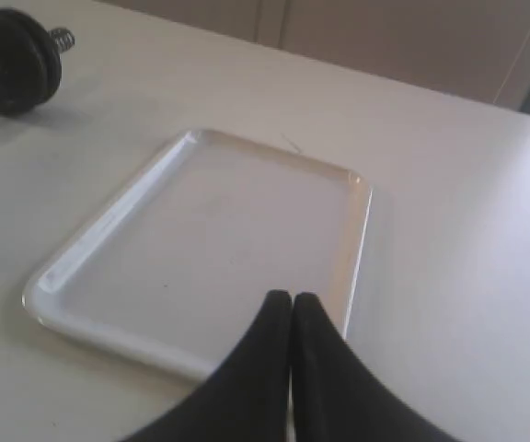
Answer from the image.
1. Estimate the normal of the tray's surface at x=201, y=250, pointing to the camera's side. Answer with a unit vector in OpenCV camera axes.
(0.12, -0.76, -0.64)
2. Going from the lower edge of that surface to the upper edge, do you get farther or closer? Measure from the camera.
Farther
